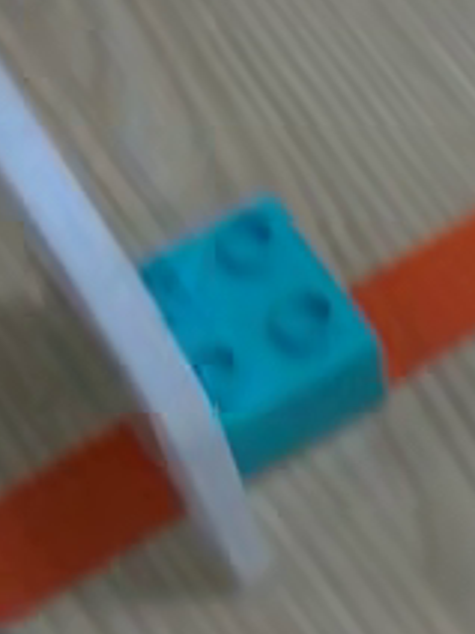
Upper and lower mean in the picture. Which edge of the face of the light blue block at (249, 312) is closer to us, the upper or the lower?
the lower edge
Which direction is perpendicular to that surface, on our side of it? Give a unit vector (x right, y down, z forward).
[-0.14, -0.46, -0.87]
